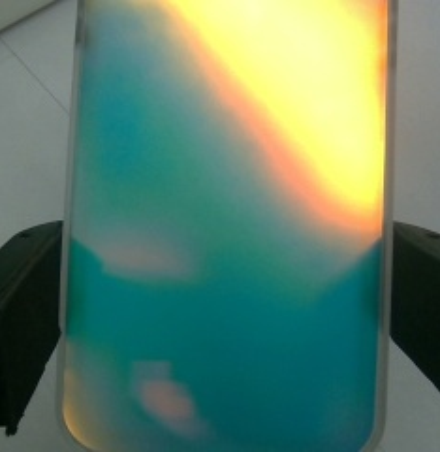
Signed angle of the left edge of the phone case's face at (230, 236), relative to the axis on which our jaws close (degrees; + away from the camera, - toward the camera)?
2
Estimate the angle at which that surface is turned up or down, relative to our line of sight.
0°
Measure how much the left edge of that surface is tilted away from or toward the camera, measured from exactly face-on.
Toward by 5°
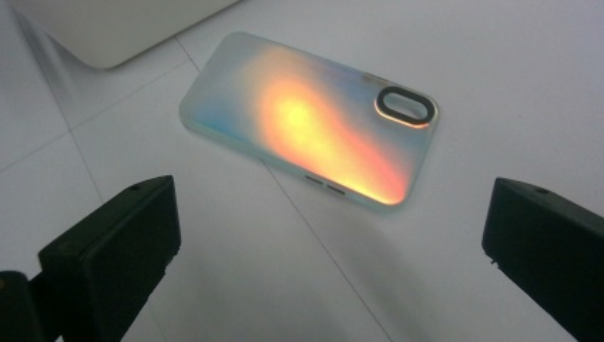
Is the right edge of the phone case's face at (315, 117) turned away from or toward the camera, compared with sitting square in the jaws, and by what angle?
Toward by 5°
